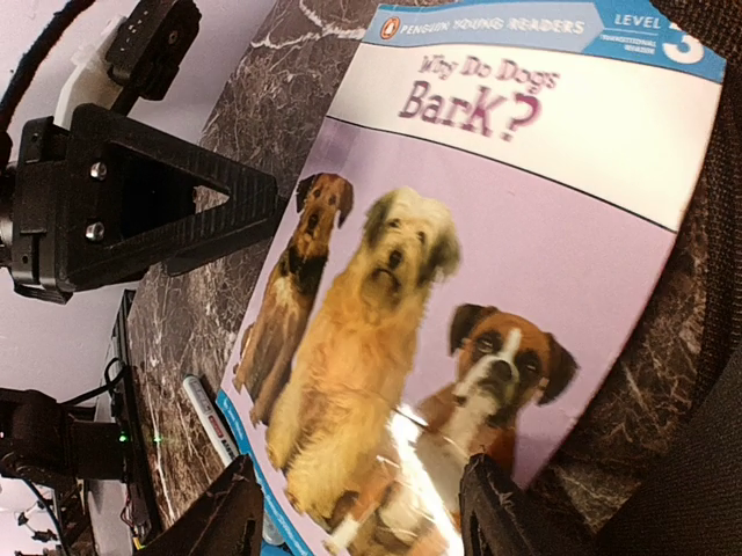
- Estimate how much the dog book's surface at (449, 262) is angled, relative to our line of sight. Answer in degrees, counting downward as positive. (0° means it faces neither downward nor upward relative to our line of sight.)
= -14
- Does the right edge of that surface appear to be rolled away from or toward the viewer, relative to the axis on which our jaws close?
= Toward
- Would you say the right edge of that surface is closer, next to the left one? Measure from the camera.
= Yes
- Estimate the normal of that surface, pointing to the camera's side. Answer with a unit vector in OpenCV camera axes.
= (-0.67, -0.17, -0.72)
